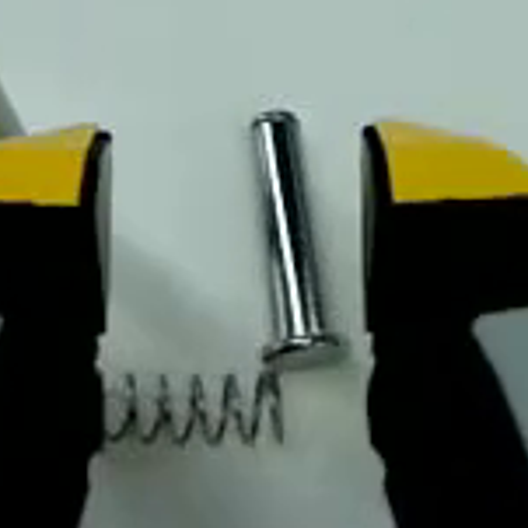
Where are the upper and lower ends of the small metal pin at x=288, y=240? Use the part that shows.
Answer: x=273, y=110 and x=304, y=367
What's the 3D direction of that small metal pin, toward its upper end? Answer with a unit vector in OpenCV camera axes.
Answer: (-0.08, -0.91, 0.41)
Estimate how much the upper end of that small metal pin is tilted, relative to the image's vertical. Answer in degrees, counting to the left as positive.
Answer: 7
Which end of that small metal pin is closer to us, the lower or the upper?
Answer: Lower.
